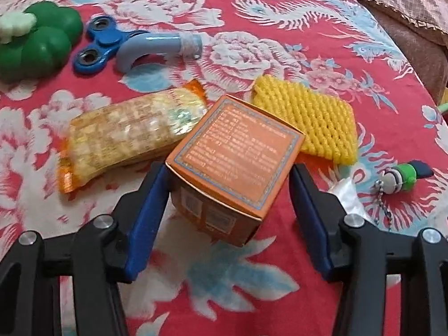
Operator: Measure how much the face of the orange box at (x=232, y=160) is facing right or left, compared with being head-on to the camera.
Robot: 6° right.
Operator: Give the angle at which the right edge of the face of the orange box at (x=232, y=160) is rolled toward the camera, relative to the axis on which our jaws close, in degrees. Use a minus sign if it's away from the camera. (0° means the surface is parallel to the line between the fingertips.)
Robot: -5
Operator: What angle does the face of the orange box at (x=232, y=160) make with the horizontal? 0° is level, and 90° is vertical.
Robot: 5°.
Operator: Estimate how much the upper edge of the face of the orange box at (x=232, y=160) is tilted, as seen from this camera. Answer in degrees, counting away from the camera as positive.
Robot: 30
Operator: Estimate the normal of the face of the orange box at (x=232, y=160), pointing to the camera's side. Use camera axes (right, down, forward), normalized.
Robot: [0.07, -0.47, -0.88]
